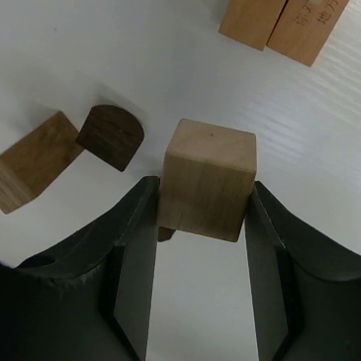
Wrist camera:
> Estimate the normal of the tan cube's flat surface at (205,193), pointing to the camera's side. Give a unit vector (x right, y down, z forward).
(-0.21, 0.51, -0.83)
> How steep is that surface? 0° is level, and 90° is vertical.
5°
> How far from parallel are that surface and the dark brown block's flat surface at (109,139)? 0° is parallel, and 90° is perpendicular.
5°
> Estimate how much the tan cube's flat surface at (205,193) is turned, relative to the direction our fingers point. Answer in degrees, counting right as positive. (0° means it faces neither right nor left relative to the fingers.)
-10
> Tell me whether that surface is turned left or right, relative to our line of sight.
left
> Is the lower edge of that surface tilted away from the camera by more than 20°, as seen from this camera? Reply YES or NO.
YES
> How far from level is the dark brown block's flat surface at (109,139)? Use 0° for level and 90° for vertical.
1°
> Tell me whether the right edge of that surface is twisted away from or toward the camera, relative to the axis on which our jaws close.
toward the camera
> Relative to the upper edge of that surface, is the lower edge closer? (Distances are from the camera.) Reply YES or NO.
NO
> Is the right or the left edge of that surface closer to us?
the right edge
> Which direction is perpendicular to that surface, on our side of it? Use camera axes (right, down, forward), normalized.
(-0.26, 0.56, -0.79)
